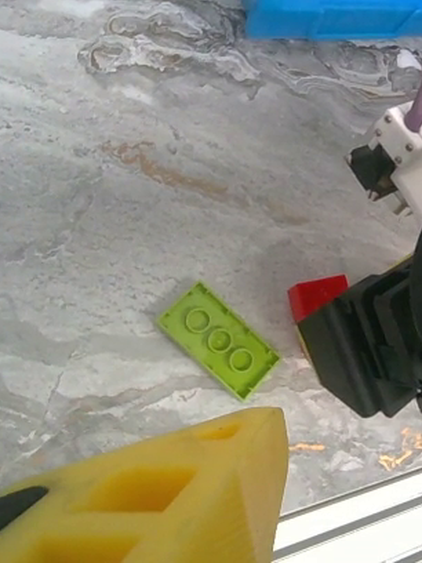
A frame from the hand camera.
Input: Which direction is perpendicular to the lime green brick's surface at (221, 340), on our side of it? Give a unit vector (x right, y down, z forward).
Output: [0.14, -0.22, -0.97]
